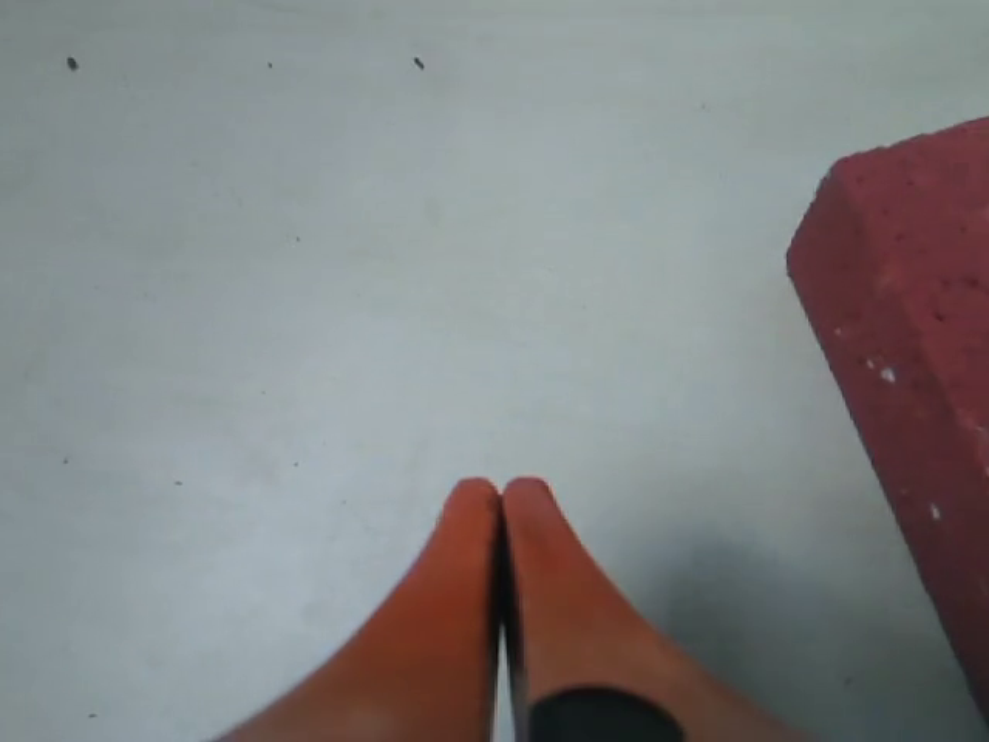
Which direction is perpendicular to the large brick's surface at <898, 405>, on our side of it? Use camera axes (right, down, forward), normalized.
[-0.96, 0.28, 0.10]

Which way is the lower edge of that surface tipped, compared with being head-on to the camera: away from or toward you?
away

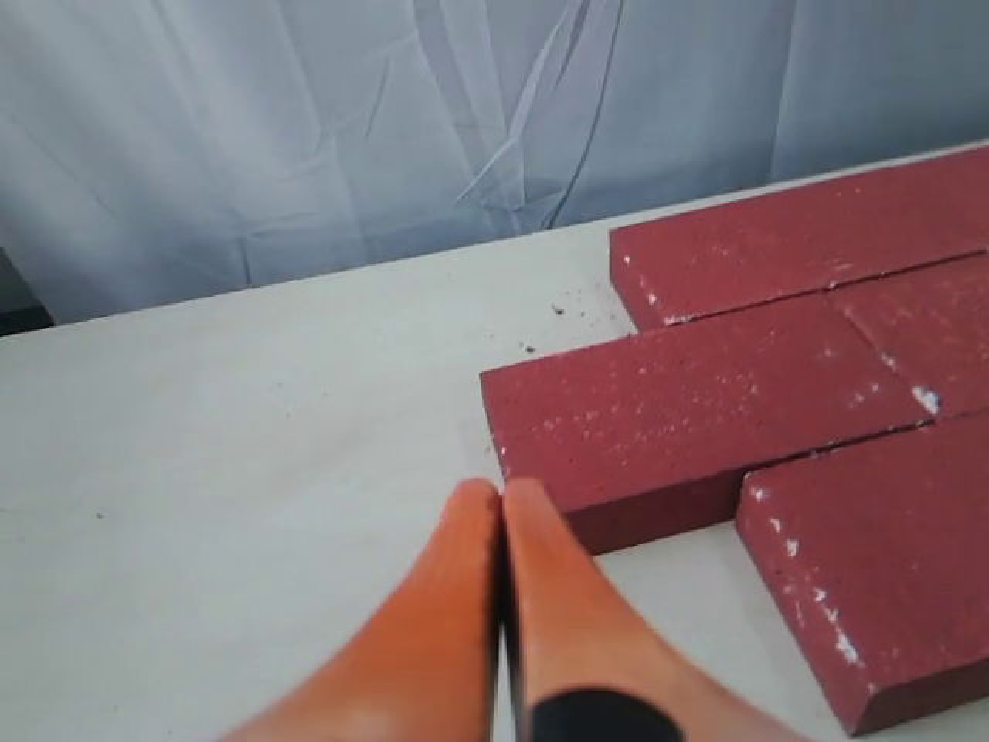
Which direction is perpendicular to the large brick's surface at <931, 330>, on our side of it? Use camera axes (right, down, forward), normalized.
[-0.09, -0.70, -0.71]

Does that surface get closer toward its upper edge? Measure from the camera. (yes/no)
no

